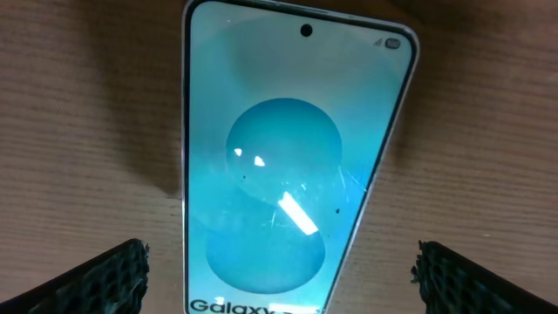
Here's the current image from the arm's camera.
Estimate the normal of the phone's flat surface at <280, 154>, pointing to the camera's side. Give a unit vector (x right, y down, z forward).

x=0.02, y=0.45, z=-0.89

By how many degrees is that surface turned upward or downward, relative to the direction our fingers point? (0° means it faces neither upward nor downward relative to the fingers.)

Downward by 1°.

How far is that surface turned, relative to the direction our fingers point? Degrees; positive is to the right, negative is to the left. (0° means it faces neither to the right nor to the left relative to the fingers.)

2

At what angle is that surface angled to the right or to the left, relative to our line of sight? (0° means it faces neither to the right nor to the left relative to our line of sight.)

To the right by 2°.

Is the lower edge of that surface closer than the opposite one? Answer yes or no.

No.

